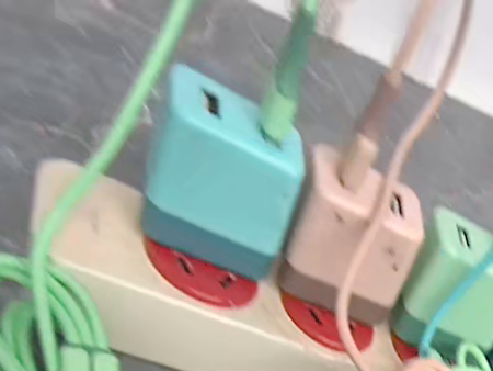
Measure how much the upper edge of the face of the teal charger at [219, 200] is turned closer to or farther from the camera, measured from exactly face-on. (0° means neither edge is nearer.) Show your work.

Normal (right, down, forward): (-0.06, 0.53, -0.85)
Result: Closer to the camera by 33°.

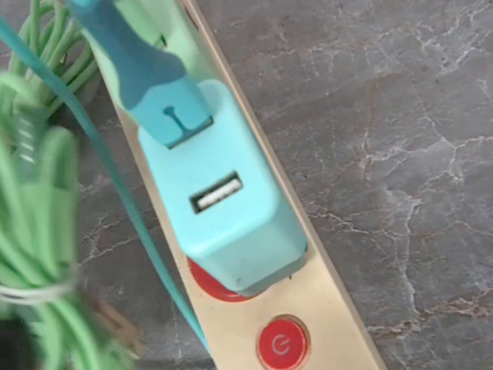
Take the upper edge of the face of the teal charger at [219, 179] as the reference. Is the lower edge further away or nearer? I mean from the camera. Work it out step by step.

Normal (right, down, forward): (-0.29, -0.35, -0.89)
Result: Nearer.

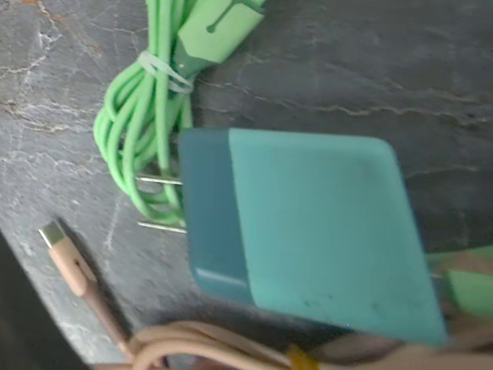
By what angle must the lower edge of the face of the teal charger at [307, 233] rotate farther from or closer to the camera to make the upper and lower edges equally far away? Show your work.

Normal (right, down, forward): (-0.07, -0.11, -0.99)
Result: Turn it farther from the camera by 3°.

